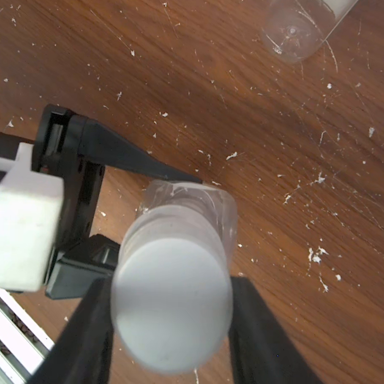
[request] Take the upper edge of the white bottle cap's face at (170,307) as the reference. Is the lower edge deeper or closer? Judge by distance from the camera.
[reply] Deeper.
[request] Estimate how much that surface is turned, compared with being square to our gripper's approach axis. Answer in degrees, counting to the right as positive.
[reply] -2
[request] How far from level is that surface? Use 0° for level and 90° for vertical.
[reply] 9°.
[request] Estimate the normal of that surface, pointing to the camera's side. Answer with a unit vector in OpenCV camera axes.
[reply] (0.09, 0.12, -0.99)
